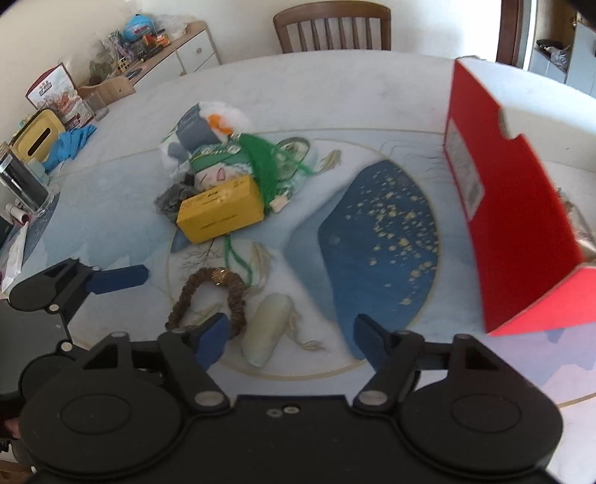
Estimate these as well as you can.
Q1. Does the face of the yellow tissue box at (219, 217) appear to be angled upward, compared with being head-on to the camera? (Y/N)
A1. N

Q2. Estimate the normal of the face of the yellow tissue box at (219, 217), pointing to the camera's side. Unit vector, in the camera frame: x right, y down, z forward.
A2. (0.15, 0.70, -0.70)

